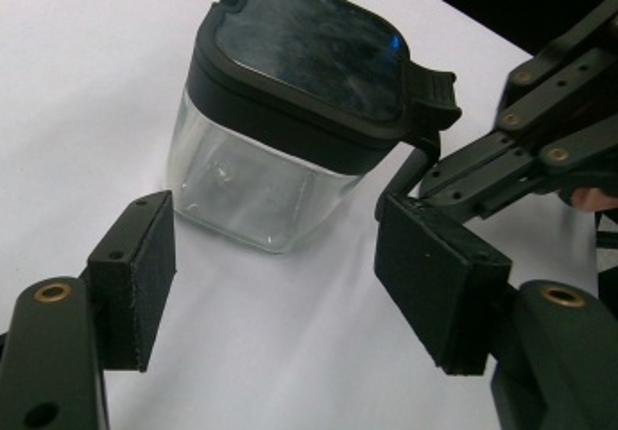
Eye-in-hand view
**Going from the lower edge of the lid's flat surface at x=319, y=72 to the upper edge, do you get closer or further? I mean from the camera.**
further

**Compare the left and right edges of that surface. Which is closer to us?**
left

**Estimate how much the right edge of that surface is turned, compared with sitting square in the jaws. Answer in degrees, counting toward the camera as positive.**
-17

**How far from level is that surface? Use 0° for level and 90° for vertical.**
1°

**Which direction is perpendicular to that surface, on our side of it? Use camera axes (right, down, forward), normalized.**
(0.43, -0.50, -0.75)

